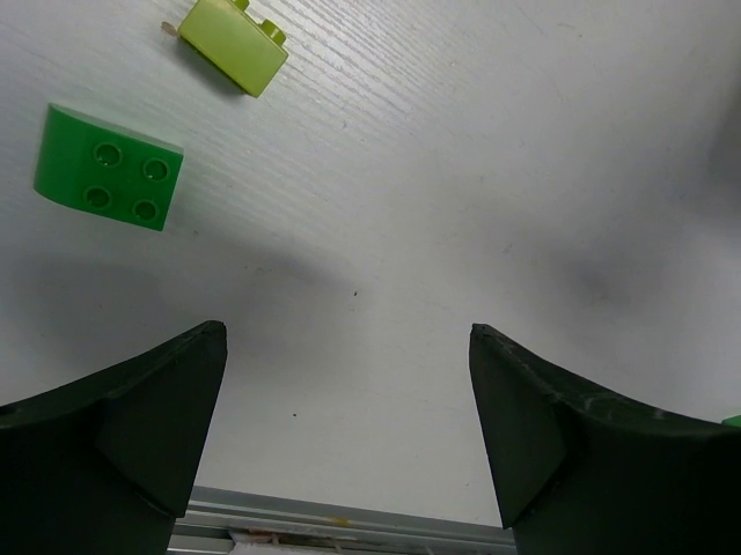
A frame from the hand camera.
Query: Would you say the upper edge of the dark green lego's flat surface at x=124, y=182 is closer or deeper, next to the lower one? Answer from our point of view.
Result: Closer.
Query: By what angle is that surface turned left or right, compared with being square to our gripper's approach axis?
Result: Right by 25°.
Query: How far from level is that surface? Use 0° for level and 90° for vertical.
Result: 3°.
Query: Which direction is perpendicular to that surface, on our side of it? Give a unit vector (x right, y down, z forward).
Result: (0.39, 0.36, -0.85)
